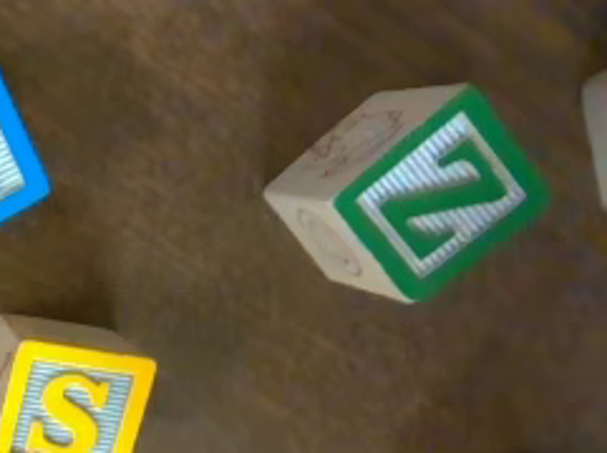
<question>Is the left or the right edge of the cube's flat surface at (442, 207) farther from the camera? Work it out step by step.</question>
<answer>Normal (right, down, forward): [0.41, 0.10, -0.90]
Result: Right.</answer>
